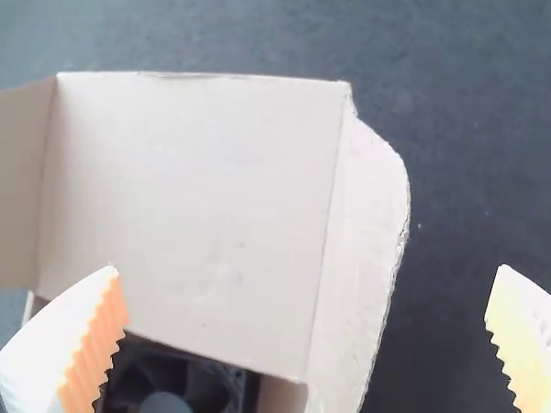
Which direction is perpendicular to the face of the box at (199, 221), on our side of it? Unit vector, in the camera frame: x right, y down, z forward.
[-0.31, -0.01, -0.95]

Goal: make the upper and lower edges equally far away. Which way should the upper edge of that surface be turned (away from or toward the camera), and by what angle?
Turn it 1° away from the camera

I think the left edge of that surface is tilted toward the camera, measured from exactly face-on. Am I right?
No

